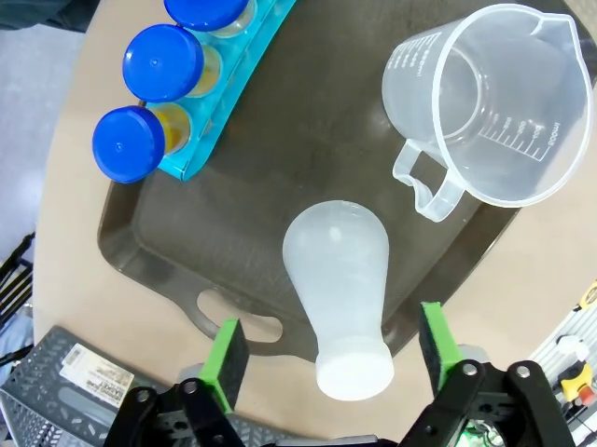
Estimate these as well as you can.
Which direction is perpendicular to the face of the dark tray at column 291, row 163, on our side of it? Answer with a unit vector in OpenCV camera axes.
(-0.02, 0.42, -0.91)
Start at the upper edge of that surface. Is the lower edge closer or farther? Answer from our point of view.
farther
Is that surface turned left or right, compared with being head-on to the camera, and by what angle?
3° left
